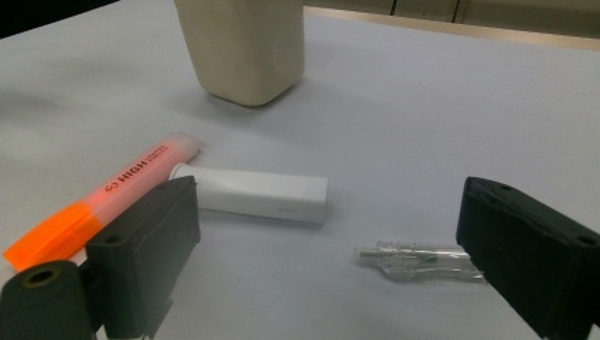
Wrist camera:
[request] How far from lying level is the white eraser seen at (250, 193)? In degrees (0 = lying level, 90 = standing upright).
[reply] 4 degrees.
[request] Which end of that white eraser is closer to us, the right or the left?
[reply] The right end.
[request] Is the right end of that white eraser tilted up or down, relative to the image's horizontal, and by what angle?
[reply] 8 degrees down.
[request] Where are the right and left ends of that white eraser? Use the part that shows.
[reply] (326, 203) and (169, 182)
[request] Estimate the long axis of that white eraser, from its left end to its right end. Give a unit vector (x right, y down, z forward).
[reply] (0.99, 0.12, -0.12)
